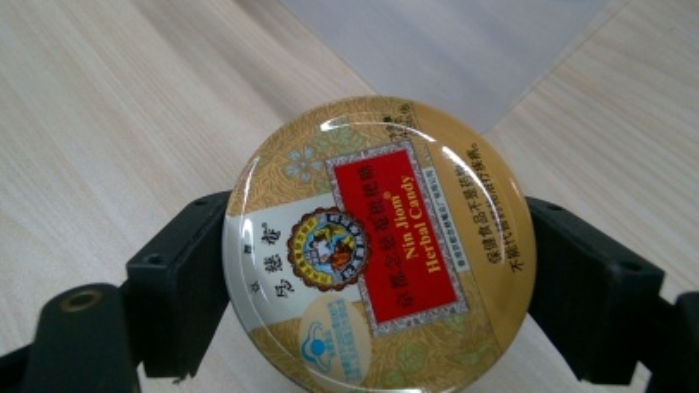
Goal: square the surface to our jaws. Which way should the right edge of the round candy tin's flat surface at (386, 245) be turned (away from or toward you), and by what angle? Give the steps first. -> Normal (right, down, forward): x=0.04, y=-0.25, z=-0.97
Line between the fingertips: x=1.00, y=0.00, z=0.05
Result: 0°.
